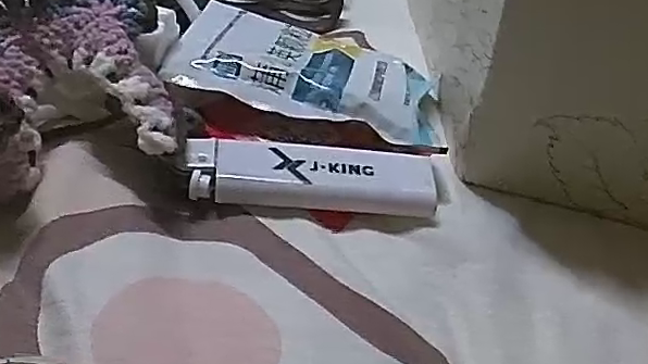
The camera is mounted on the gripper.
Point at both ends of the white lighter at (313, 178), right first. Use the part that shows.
(446, 192) and (178, 168)
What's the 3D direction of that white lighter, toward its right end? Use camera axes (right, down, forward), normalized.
[0.99, 0.07, 0.14]
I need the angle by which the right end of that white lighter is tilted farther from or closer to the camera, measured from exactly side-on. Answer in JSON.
{"direction": "farther", "degrees": 7}
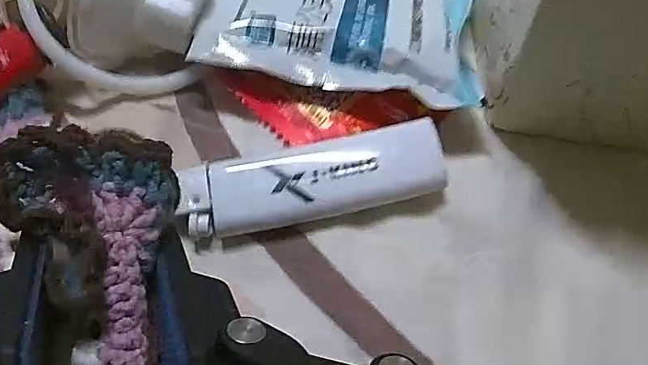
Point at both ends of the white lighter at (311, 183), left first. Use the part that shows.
(177, 211) and (441, 149)
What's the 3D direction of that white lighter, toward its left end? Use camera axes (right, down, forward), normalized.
[-0.97, 0.21, -0.12]
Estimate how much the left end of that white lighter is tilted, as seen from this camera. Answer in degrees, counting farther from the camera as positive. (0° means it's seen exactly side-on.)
-6
